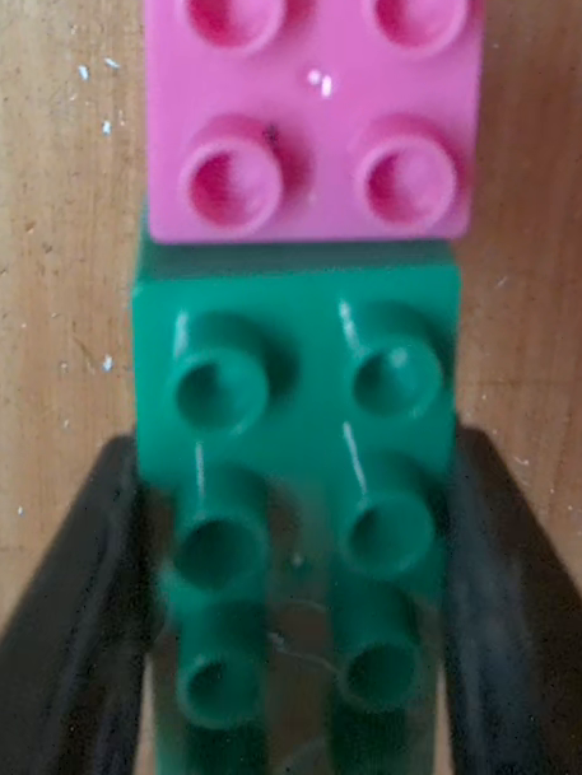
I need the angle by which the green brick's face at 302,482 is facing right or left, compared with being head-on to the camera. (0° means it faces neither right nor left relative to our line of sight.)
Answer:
Right by 7°
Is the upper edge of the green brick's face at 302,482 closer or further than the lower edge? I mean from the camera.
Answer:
Closer
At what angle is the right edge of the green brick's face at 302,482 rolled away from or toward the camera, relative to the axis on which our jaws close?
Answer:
Away by 6°
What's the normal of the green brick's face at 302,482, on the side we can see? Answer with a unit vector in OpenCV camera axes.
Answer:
(0.08, 0.56, -0.82)
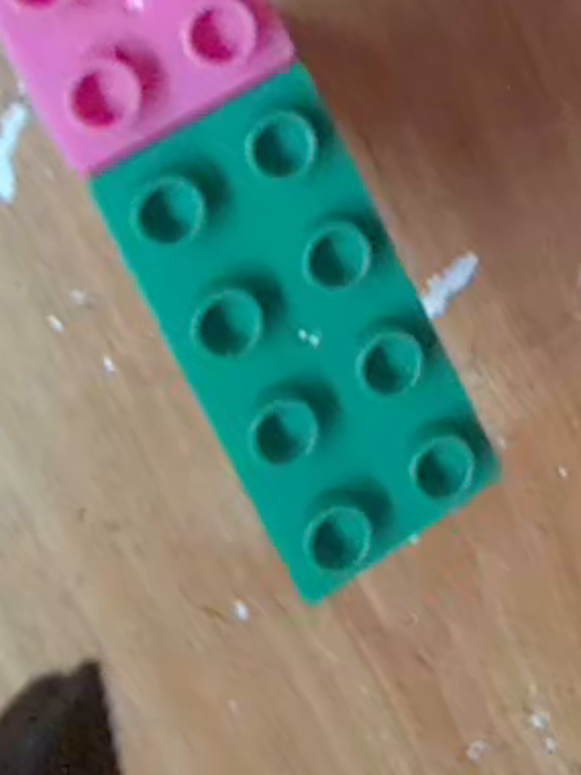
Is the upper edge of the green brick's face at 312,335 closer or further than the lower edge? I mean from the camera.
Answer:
Closer
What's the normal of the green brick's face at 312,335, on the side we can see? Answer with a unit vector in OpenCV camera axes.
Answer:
(0.09, 0.31, -0.95)
